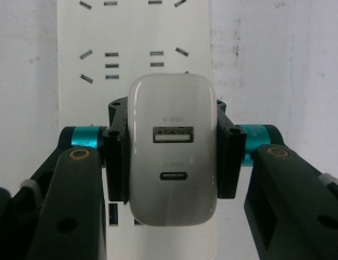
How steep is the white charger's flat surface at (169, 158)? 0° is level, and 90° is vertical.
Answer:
2°
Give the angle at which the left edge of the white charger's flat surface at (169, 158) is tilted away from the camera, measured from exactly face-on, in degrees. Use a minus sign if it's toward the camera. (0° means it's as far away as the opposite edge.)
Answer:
-5
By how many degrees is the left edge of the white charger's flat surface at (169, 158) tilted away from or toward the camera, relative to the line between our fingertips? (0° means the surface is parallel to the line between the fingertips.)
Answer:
Away by 1°
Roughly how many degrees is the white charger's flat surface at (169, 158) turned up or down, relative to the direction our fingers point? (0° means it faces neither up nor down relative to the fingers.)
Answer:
Up by 17°
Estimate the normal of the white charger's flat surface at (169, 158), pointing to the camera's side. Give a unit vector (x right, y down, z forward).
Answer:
[0.08, 0.03, -1.00]
